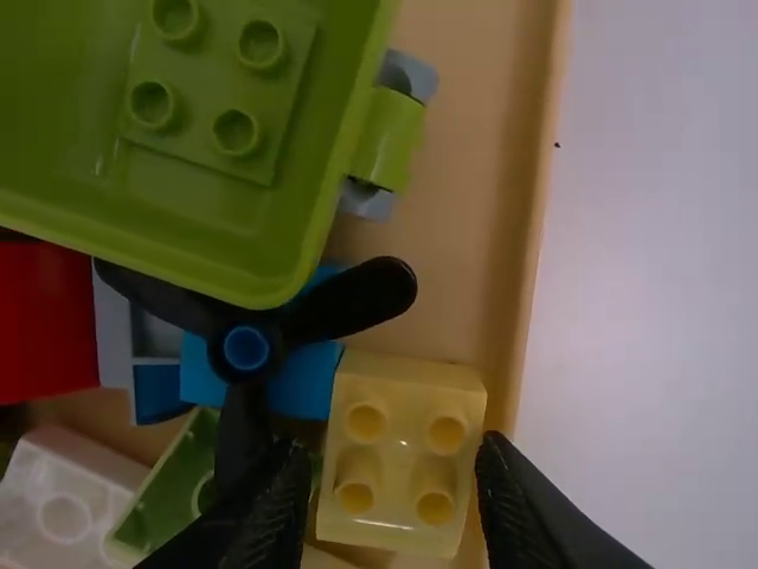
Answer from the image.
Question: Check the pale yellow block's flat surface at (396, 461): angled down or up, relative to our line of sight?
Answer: down

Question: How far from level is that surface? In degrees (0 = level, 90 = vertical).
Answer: 4 deg

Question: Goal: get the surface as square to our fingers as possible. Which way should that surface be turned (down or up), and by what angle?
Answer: turn it 21 deg down

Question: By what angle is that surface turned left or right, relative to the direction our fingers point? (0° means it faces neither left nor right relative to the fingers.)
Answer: 2 deg right

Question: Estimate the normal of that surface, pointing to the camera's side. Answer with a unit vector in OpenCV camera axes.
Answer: (0.01, 0.08, -1.00)

